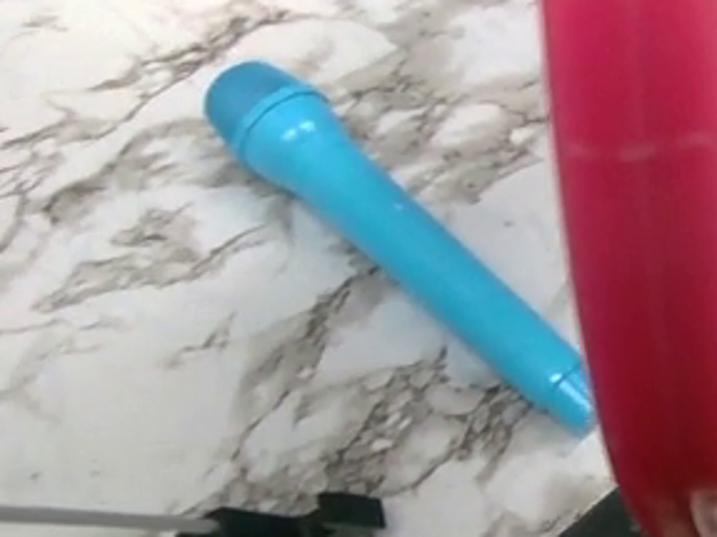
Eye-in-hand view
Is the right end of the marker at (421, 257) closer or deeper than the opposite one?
closer

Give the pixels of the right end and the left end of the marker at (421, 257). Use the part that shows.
(597, 418) and (221, 74)

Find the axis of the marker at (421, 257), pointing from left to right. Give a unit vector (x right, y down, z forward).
[0.66, 0.65, -0.38]

